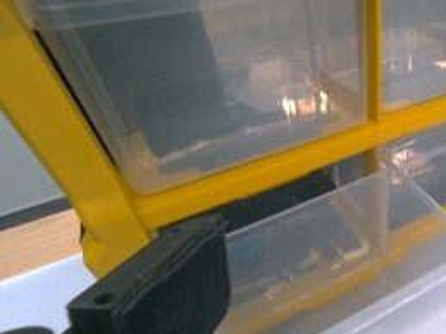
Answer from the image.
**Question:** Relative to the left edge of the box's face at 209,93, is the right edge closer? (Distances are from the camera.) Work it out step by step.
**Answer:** Normal (right, down, forward): (0.26, 0.48, -0.83)
Result: Nope.

